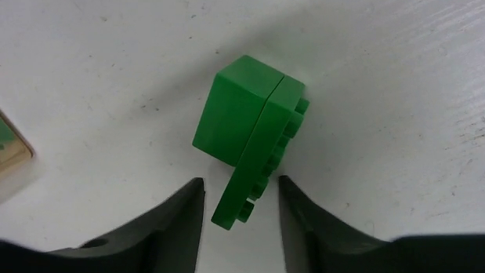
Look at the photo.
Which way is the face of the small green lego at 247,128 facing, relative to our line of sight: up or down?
Down.
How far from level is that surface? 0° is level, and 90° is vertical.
5 degrees.
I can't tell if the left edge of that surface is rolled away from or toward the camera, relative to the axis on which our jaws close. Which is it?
Away.
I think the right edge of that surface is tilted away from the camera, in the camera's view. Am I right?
No.
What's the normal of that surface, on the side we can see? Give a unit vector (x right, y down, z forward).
(-0.33, 0.34, -0.88)
